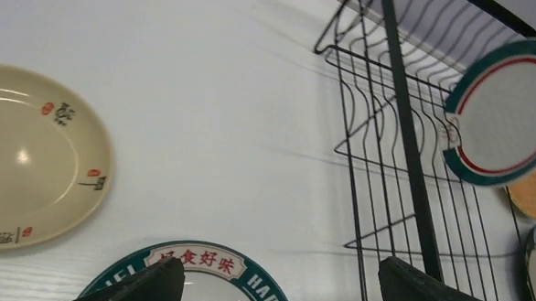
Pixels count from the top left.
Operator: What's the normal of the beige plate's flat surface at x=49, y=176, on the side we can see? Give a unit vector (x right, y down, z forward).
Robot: (0.40, -0.47, -0.79)
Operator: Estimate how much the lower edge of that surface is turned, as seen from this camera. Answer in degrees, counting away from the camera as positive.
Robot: -25
